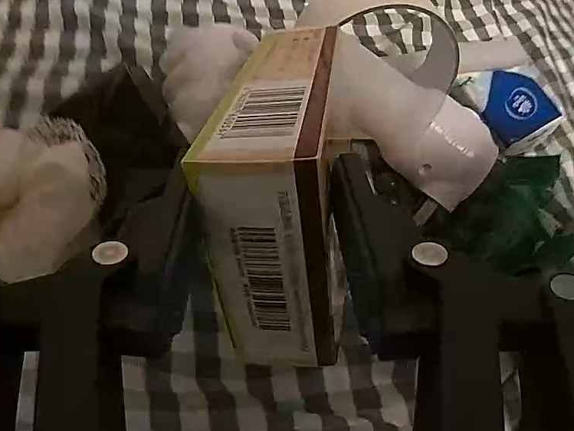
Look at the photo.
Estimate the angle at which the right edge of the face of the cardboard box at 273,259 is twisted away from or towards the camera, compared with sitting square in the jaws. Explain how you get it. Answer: Normal (right, down, forward): [-0.11, 0.63, -0.77]
Line between the fingertips: [1.00, -0.01, 0.06]
Result: towards by 9°
